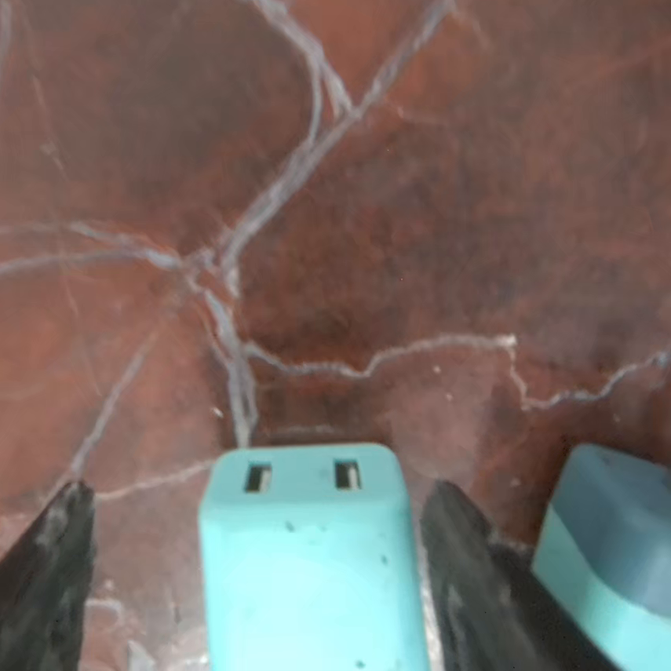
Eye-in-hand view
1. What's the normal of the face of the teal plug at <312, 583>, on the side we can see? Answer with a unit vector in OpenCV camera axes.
x=0.05, y=0.18, z=-0.98
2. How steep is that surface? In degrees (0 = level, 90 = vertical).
7 degrees
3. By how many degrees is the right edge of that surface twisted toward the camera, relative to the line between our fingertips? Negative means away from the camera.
6
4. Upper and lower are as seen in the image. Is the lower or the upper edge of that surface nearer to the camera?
upper
